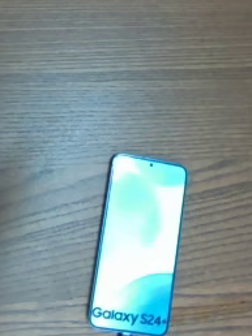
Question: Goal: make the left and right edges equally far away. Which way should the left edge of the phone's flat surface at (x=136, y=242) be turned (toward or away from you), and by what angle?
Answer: Turn it away from me by 18 deg

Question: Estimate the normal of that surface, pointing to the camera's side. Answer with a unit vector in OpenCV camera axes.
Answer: [0.28, 0.01, -0.96]

